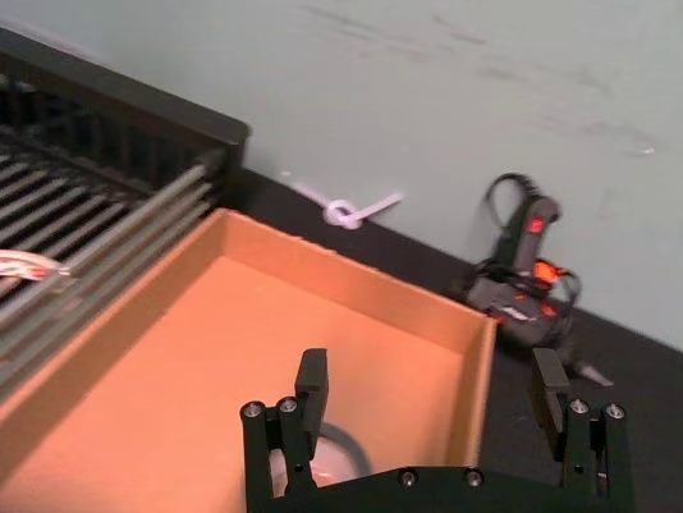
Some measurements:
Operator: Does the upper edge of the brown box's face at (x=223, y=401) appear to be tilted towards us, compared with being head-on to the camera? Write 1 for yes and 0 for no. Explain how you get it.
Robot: Normal (right, down, forward): x=0.20, y=-0.74, z=-0.65
Result: 0
